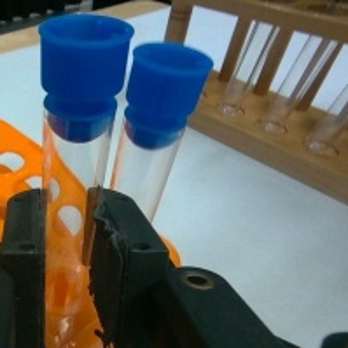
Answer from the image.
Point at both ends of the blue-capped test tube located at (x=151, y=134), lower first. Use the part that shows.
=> (x=130, y=215) and (x=175, y=43)
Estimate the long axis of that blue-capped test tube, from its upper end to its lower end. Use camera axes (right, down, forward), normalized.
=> x=-0.23, y=0.70, z=0.68
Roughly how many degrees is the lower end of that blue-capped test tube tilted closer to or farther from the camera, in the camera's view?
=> Farther by 40°
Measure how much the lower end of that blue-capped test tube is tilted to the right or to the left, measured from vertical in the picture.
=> Left by 15°
